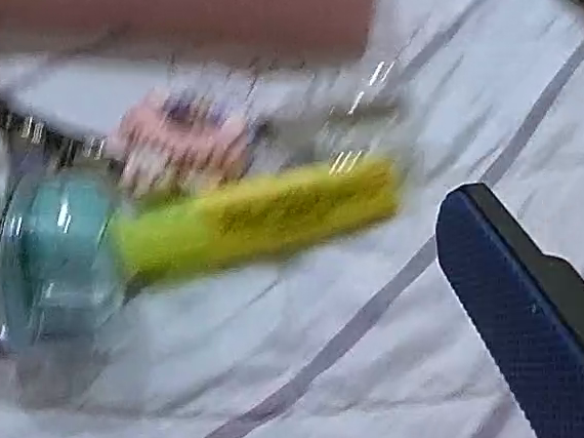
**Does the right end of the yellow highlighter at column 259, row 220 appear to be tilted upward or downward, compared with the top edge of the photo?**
up

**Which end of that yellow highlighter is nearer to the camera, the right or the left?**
left

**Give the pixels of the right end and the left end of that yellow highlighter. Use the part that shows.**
column 399, row 177 and column 116, row 255

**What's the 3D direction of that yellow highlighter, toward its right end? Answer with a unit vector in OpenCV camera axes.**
(0.93, -0.26, 0.25)

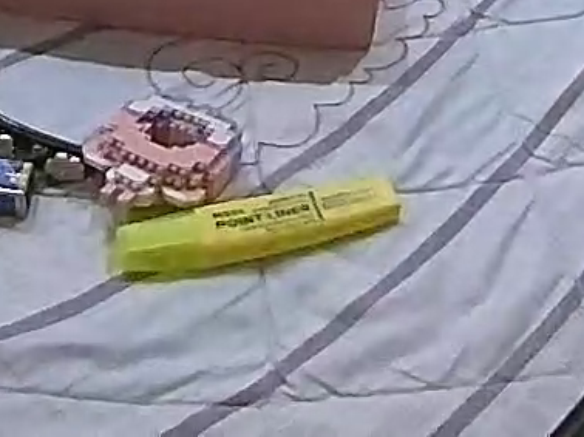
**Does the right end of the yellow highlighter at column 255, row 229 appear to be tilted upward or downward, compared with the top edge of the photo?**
up

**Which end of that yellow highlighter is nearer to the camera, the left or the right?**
left

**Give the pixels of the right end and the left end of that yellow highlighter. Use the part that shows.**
column 398, row 195 and column 110, row 253

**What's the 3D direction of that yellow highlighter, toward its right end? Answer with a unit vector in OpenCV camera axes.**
(0.95, -0.21, 0.23)

